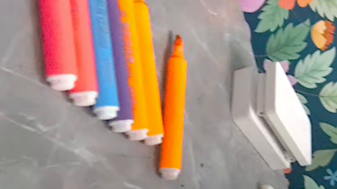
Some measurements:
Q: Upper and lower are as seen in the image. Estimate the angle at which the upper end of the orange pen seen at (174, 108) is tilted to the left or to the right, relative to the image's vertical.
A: 3 degrees right.
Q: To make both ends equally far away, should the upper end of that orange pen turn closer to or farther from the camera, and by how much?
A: Turn it 27 degrees closer to the camera.
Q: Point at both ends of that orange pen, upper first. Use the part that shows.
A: (178, 36) and (170, 179)
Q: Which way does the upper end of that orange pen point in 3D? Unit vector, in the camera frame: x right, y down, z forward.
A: x=0.07, y=-0.88, z=0.47
